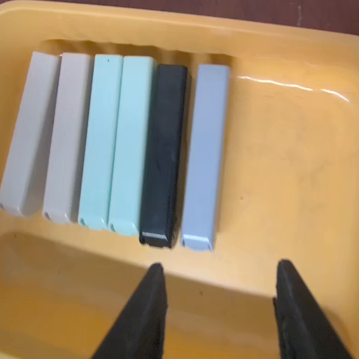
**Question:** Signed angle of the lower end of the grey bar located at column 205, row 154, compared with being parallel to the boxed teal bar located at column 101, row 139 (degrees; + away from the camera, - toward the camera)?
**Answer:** 1

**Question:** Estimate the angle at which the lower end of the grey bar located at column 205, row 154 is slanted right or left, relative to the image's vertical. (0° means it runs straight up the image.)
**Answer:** Left by 5 degrees.

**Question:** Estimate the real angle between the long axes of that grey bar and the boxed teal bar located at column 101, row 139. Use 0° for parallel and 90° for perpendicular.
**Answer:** 1 degree.

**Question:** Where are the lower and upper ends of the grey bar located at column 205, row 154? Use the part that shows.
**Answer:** column 196, row 250 and column 213, row 64

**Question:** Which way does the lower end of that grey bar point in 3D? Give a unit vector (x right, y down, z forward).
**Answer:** [-0.09, 0.99, 0.12]

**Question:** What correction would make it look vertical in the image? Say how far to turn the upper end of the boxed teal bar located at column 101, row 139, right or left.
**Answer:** Turn it left by 6 degrees.

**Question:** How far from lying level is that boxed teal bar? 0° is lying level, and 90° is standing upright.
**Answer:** 1 degree.

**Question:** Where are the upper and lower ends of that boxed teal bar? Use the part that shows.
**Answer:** column 110, row 54 and column 91, row 229

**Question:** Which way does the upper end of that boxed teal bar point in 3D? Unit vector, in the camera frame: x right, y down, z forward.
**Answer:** [0.07, -0.99, -0.11]

